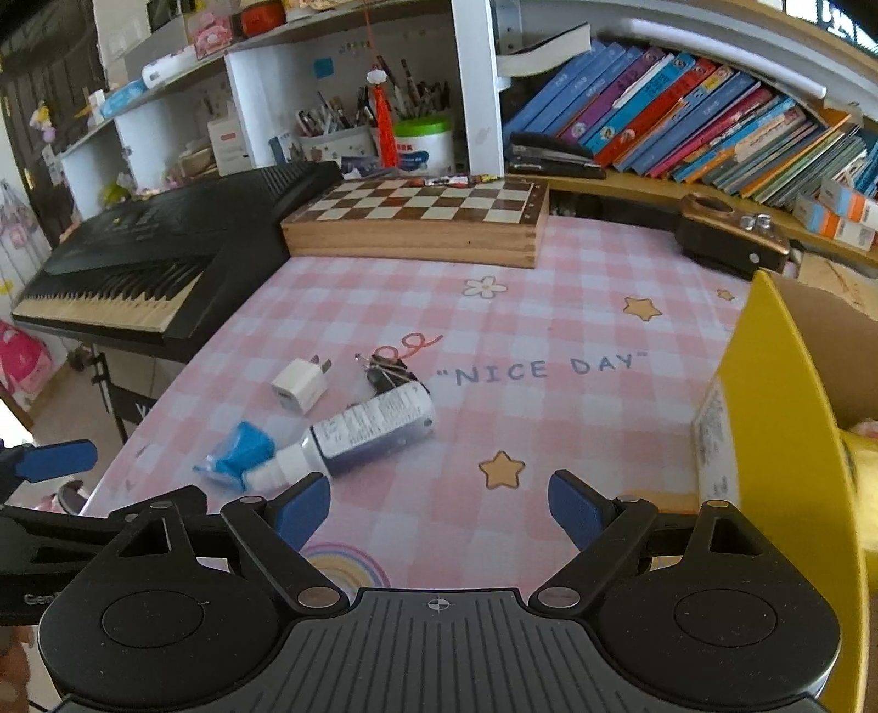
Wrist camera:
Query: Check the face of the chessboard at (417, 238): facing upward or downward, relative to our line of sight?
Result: downward
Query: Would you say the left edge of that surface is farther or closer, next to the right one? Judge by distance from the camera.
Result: farther
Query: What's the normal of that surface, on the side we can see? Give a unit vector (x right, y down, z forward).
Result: x=-0.31, y=0.58, z=-0.75
